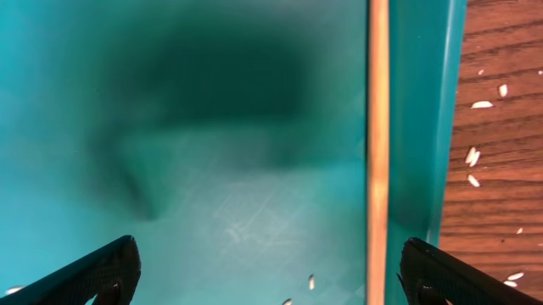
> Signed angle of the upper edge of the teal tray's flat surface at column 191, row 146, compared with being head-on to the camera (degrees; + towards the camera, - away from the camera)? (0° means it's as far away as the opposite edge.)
20
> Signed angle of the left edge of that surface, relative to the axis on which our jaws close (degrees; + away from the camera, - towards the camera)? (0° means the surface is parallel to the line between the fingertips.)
-2
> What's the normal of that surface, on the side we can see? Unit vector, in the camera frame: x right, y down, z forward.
x=0.04, y=0.36, z=-0.93
